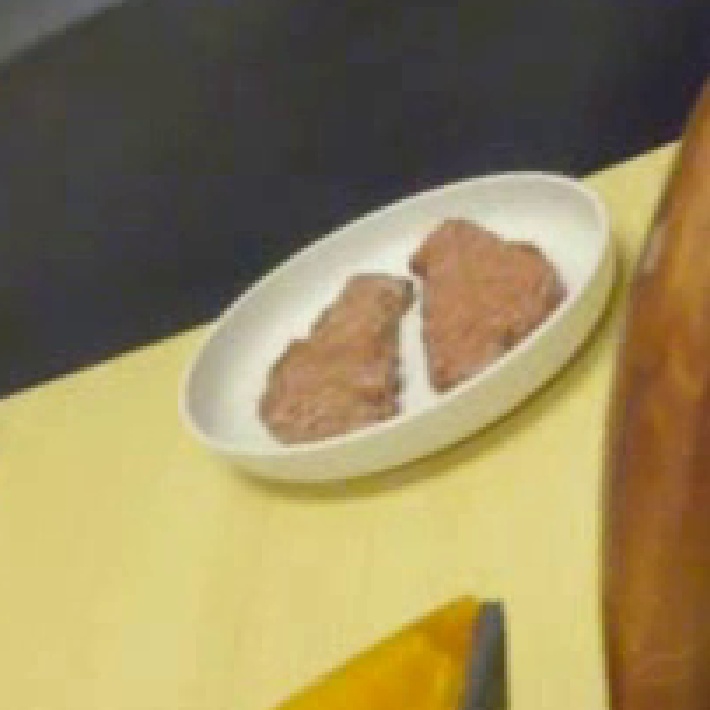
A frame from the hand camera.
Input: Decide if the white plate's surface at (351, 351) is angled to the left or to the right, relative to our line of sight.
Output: To the left
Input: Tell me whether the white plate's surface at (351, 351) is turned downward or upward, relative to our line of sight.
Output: Upward
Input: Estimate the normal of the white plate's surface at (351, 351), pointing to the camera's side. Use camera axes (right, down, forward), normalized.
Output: (-0.49, -0.74, -0.47)
